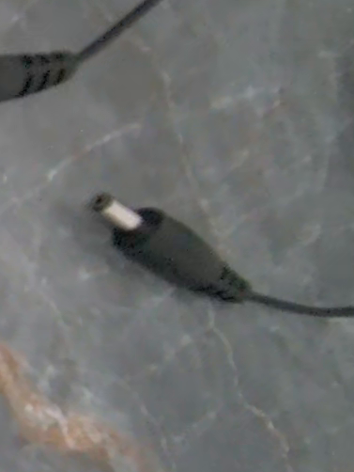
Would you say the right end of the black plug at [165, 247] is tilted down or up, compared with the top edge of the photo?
Down
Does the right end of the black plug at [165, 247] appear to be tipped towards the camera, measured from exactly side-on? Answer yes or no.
No
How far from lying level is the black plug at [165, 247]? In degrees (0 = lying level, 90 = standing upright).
1 degree
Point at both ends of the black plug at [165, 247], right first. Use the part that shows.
[246, 302] and [93, 198]
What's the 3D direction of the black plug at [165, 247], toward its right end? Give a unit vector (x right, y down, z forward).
(0.55, 0.51, 0.66)
